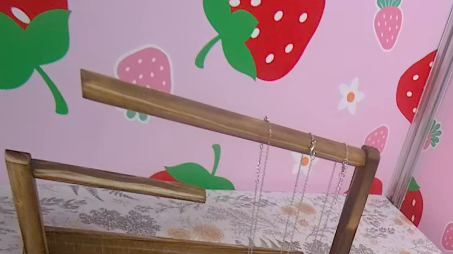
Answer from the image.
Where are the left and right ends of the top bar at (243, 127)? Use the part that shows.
(81, 83) and (364, 160)
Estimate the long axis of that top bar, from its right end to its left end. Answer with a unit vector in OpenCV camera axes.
(-0.96, -0.14, -0.23)
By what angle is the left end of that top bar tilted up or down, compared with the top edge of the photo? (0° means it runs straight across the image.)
Up by 15°
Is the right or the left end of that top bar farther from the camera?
The right end
